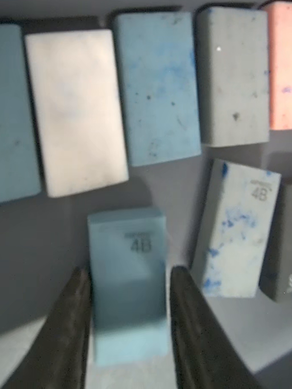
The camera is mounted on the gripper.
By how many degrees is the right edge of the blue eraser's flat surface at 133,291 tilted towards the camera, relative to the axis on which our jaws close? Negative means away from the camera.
-7
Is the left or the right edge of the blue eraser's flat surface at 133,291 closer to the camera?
Left
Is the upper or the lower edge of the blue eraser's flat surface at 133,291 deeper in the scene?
Lower
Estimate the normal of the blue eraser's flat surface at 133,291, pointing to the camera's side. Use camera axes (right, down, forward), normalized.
(0.18, 0.31, -0.93)
